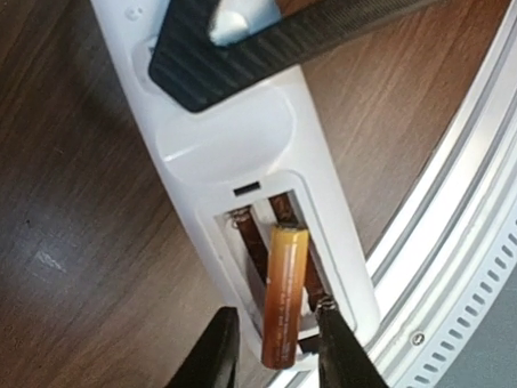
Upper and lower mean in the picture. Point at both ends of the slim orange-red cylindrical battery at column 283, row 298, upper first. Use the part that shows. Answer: column 290, row 227 and column 275, row 368
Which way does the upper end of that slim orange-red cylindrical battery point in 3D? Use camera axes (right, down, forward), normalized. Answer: x=0.08, y=-0.98, z=-0.17
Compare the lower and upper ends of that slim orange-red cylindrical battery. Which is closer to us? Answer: The upper end.
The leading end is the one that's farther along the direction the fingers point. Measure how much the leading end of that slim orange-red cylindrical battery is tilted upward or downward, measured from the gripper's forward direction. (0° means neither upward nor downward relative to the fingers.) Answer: 65 deg upward.
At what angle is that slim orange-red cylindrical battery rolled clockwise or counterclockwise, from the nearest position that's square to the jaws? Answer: 5 deg clockwise.
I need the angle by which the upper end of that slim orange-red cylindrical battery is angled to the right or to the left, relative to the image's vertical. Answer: 6 deg to the right.
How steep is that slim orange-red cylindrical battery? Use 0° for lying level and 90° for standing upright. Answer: 1 deg.
